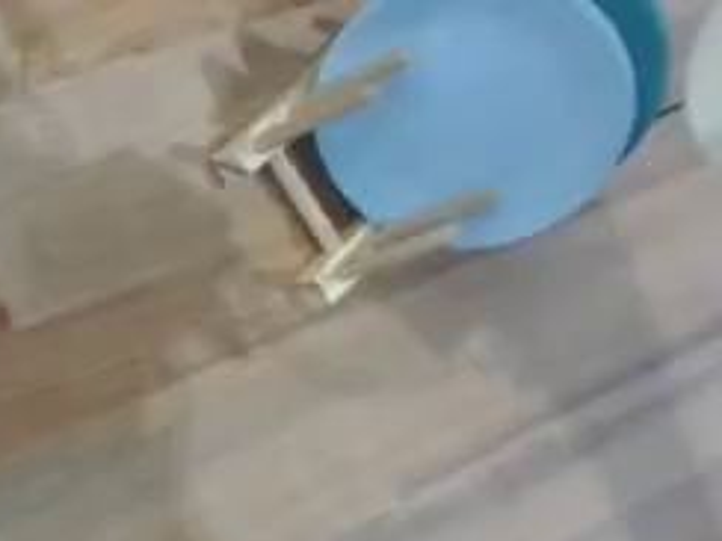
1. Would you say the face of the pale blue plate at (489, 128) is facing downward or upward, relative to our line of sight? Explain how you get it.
Normal (right, down, forward): [-0.41, 0.45, -0.79]
Result: down
